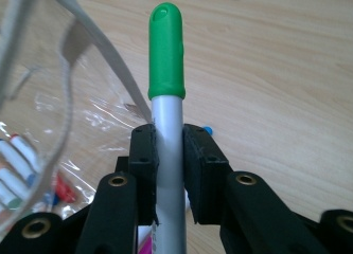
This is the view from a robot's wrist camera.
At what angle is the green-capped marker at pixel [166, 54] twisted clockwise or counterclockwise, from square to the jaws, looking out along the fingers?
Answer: CW by 2 degrees.
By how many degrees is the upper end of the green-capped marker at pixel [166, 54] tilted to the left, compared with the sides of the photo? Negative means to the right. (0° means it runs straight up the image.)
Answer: -1
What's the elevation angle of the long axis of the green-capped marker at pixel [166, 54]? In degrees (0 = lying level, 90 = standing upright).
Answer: 19 degrees.
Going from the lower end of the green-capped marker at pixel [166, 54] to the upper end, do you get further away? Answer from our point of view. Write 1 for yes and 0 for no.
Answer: 1
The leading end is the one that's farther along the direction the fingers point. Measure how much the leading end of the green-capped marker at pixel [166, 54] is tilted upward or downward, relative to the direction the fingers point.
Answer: Up by 66 degrees.
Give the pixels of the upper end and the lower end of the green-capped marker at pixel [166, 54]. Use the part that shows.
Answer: [167, 3] and [165, 99]
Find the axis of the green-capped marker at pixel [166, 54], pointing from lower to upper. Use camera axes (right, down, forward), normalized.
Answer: (0.02, -0.99, 0.11)
